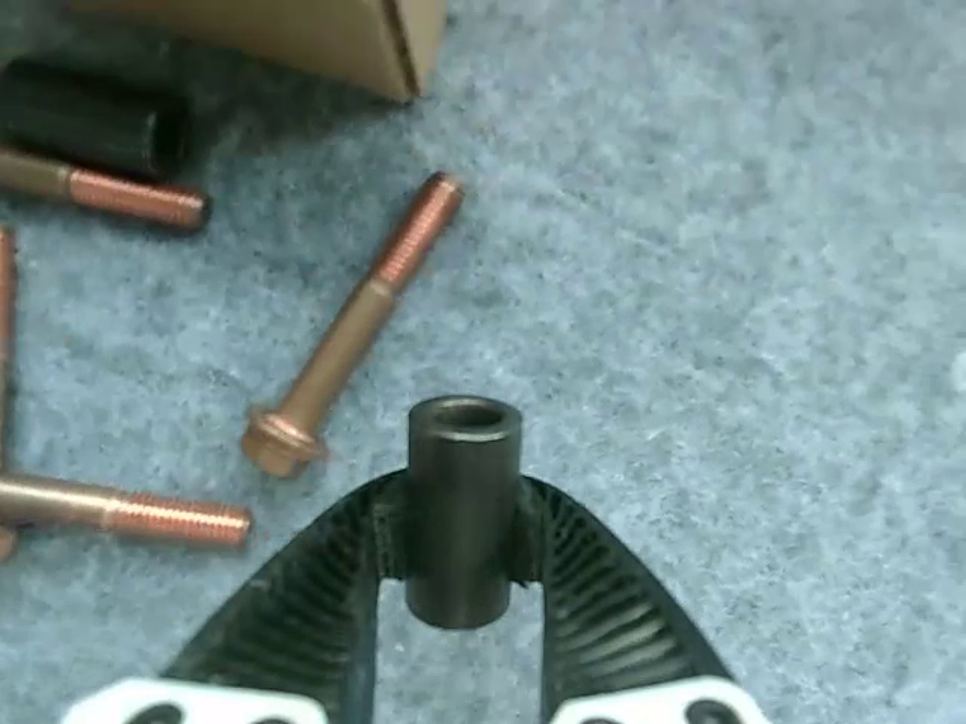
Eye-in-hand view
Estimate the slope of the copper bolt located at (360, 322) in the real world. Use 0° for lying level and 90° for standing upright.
6 deg.

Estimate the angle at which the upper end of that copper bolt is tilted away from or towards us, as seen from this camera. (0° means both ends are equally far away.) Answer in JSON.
{"direction": "away", "degrees": 1}

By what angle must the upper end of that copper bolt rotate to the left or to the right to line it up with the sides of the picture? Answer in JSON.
{"turn": "left", "degrees": 33}

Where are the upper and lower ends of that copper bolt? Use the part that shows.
(453, 177) and (263, 470)

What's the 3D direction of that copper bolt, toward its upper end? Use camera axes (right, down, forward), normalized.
[0.53, -0.85, 0.06]

